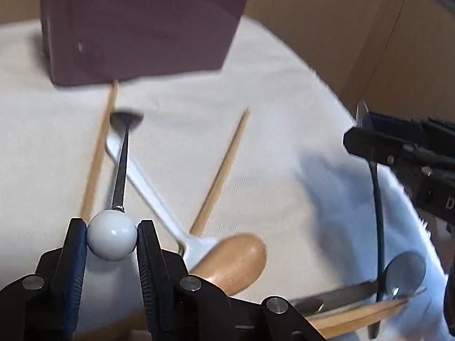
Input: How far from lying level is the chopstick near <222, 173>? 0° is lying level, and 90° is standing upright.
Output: 1°
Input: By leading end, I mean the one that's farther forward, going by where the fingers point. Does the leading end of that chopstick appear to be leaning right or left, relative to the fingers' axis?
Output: right
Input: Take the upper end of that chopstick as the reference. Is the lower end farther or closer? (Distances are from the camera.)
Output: closer
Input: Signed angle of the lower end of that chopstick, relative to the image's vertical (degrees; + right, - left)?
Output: -23
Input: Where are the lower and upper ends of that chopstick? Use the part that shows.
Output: <193, 236> and <248, 108>
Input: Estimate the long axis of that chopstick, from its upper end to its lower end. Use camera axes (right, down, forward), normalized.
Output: (-0.28, 0.66, -0.70)
